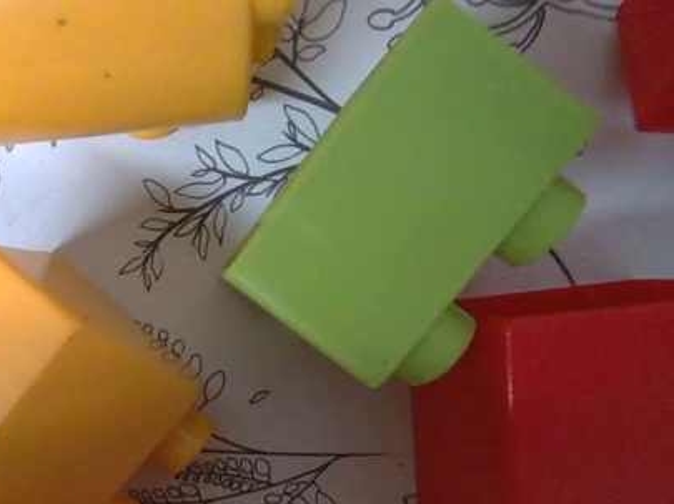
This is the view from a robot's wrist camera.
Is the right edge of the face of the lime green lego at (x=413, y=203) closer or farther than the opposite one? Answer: farther
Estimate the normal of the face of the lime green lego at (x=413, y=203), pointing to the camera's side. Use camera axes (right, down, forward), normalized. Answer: [0.21, -0.03, -0.98]
